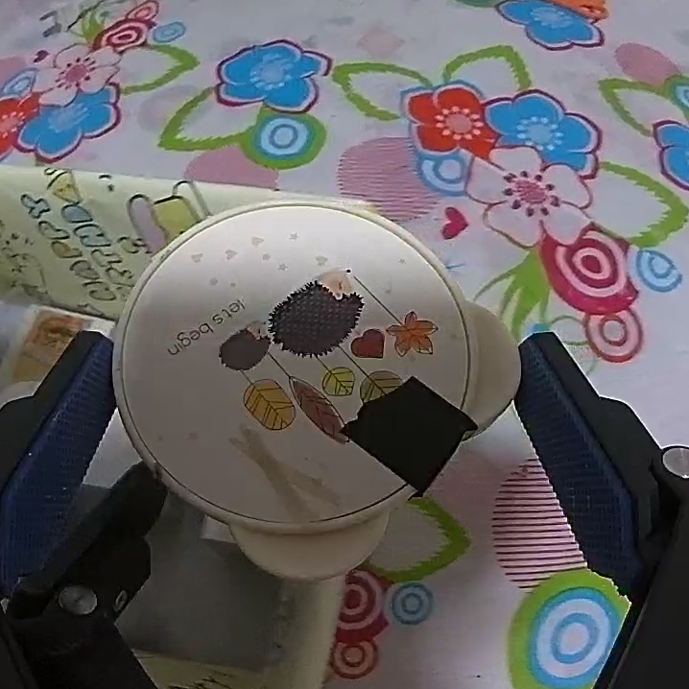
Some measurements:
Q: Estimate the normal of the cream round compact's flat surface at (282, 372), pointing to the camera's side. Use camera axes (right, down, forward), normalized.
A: x=0.04, y=-0.40, z=-0.92
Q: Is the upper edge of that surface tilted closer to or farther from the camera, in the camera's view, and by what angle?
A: farther by 21°
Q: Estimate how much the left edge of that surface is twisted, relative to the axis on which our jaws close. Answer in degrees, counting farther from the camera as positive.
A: 0
